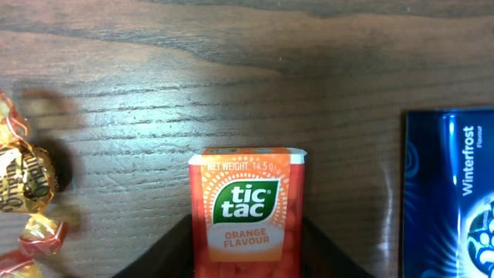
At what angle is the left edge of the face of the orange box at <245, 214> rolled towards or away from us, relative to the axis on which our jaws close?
Towards by 5°
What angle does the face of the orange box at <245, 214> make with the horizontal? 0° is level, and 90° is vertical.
2°
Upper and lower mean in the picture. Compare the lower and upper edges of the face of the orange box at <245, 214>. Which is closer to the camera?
Upper
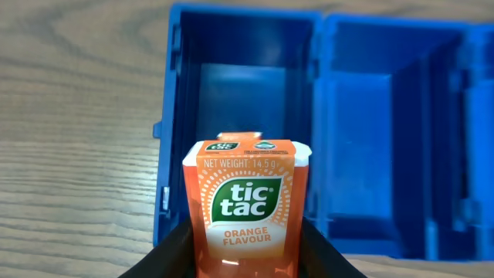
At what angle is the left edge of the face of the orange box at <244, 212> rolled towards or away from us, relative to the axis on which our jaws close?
Towards by 3°
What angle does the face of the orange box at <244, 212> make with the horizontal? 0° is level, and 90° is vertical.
21°
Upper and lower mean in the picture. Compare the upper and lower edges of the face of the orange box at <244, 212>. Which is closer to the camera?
Upper
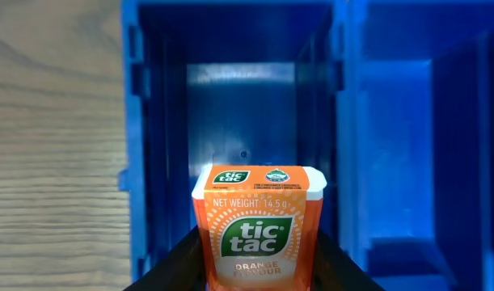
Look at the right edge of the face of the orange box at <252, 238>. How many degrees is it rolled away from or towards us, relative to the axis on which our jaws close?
Away by 2°
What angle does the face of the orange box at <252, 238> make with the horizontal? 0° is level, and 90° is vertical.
21°
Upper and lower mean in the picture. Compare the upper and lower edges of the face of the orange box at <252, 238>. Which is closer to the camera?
Upper
